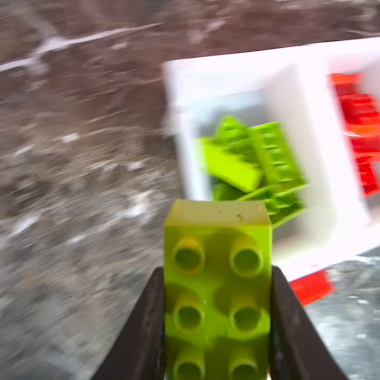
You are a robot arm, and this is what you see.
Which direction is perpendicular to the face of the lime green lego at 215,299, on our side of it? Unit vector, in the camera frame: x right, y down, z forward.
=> x=-0.10, y=0.30, z=-0.95
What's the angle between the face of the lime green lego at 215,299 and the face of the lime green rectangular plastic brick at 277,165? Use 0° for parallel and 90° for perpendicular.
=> 35°
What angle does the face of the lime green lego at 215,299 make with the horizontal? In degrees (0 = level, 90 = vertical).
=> 23°
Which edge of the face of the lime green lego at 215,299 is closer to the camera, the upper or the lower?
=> the upper edge
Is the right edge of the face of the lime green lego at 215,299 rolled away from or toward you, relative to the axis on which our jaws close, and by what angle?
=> toward me by 1°
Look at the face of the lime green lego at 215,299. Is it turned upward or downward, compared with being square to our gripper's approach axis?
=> upward
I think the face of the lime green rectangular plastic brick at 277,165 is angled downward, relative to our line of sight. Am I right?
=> no
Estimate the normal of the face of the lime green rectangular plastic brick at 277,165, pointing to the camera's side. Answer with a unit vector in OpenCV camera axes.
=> x=-0.07, y=-0.30, z=-0.95
